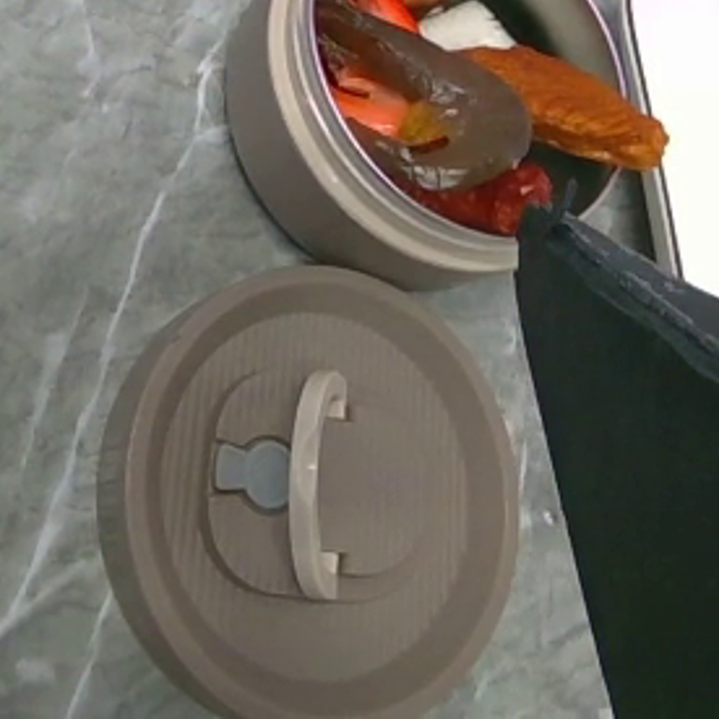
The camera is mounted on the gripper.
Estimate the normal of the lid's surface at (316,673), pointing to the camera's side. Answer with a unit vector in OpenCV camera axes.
(0.51, -0.17, -0.84)
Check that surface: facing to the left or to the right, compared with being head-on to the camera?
to the right
